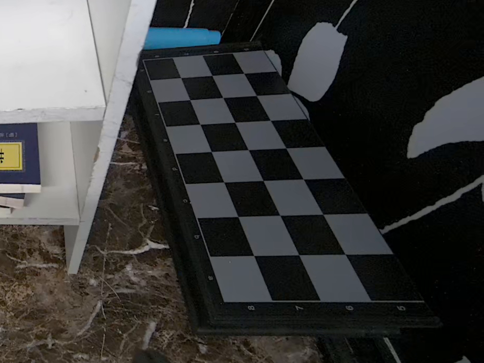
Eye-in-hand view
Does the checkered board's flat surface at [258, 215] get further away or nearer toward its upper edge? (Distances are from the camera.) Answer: further away
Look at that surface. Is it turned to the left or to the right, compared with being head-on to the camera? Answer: right
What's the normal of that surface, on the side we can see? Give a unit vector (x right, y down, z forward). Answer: [0.39, -0.55, -0.73]
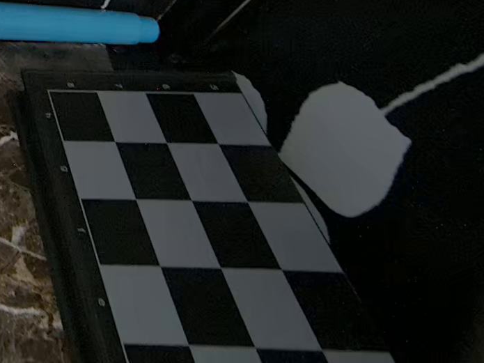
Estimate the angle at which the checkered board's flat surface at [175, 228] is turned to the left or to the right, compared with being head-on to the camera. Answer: 31 degrees right
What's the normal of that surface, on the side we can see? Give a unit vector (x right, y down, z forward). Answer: [0.54, -0.38, -0.75]
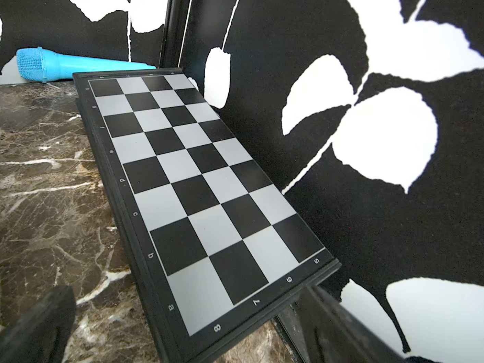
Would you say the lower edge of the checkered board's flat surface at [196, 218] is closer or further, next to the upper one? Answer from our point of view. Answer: closer
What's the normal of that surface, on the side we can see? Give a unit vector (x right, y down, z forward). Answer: [0.38, -0.62, -0.69]
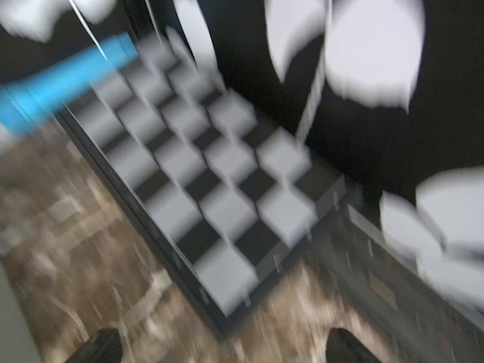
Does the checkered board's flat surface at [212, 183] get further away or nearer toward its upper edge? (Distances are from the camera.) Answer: further away
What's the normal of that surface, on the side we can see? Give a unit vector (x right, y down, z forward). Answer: [-0.05, -0.48, -0.88]
